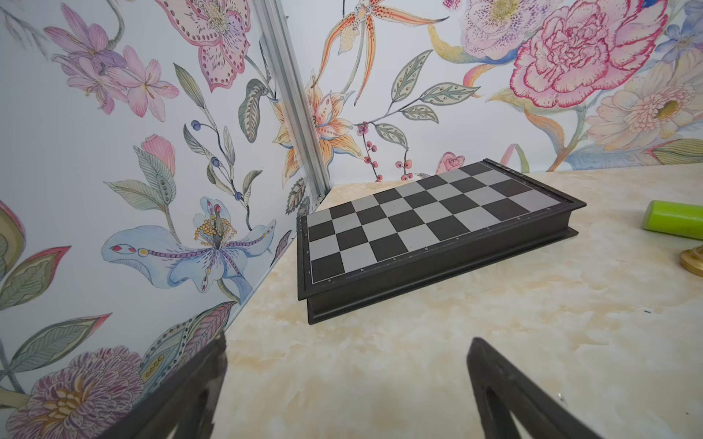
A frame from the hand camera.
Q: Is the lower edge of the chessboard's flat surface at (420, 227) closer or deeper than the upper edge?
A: closer
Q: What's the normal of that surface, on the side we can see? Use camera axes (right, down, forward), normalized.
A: [-0.22, -0.83, -0.52]
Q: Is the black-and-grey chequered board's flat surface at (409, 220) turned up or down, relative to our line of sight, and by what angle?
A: 56° up
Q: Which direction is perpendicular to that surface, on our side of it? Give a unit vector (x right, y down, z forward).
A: [-0.22, -0.83, -0.52]
